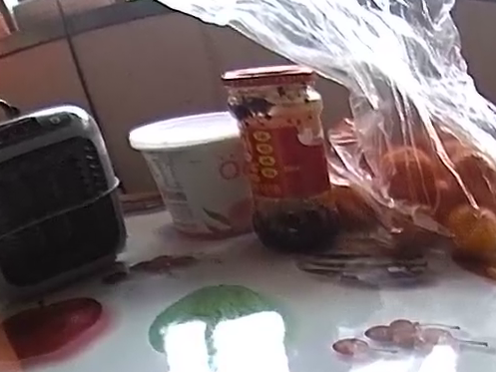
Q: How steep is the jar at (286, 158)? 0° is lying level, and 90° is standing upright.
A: 87 degrees
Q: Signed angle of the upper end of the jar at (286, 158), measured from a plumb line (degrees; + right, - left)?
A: 2
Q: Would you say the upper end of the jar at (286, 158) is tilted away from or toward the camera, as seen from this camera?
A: toward
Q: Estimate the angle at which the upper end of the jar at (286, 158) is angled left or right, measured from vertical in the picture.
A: left by 10 degrees
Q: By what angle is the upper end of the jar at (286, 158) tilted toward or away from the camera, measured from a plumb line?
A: away by 2 degrees
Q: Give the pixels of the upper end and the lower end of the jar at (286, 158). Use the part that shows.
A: (268, 66) and (299, 252)
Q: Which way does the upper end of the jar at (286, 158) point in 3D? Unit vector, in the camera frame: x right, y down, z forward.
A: (-0.13, -0.96, -0.24)
